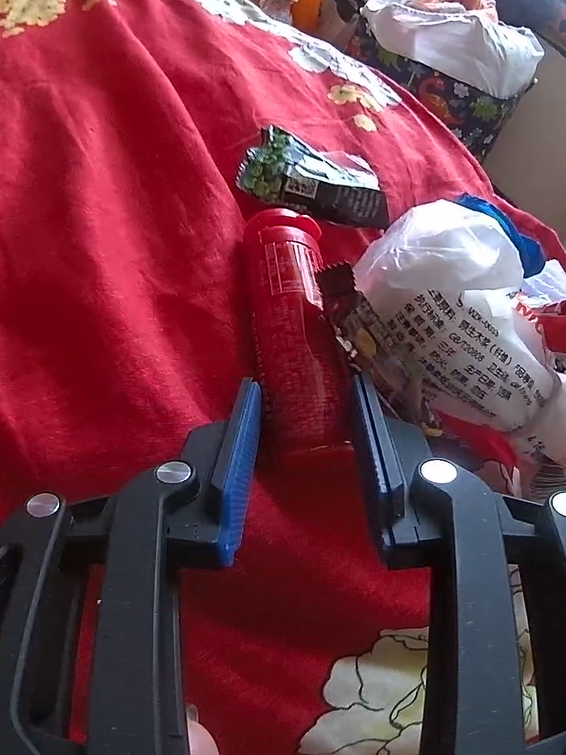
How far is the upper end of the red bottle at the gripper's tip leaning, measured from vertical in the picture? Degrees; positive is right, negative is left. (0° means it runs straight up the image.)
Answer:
-9
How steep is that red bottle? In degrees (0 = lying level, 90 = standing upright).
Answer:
4 degrees
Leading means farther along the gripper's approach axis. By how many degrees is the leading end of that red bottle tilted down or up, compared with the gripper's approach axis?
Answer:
41 degrees up
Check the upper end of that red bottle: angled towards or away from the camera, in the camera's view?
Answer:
away
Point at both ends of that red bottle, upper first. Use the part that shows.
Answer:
<275, 207> and <313, 460>
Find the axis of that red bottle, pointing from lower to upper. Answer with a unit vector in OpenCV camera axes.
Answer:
(-0.12, -0.92, 0.37)
